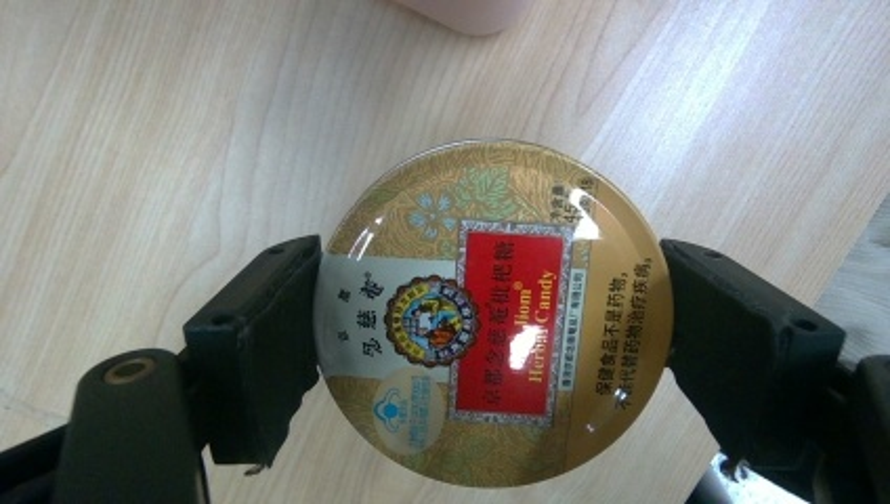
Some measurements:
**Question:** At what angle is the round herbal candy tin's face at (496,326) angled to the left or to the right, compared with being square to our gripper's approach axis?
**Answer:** Left by 3 deg

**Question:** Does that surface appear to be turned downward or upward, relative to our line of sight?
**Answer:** Down

